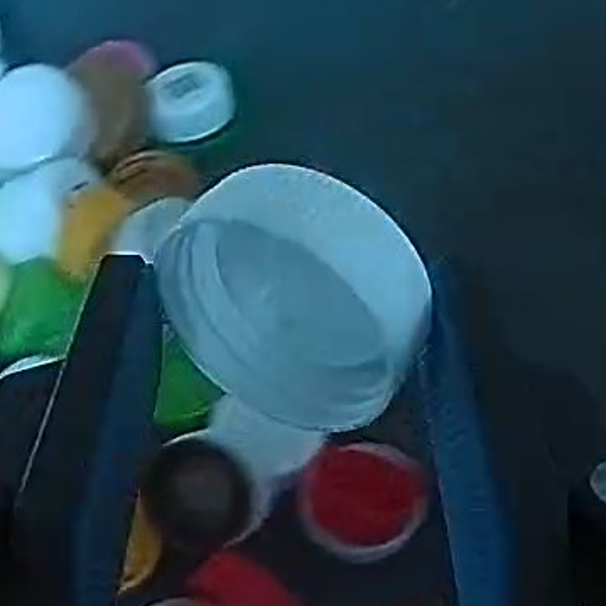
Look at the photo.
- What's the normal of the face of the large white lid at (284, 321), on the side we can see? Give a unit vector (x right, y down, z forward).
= x=-0.39, y=0.49, z=-0.78
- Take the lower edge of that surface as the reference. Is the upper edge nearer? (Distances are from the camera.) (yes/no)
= Yes.
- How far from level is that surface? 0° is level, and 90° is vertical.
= 62°.
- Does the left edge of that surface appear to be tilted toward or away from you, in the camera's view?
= Away.
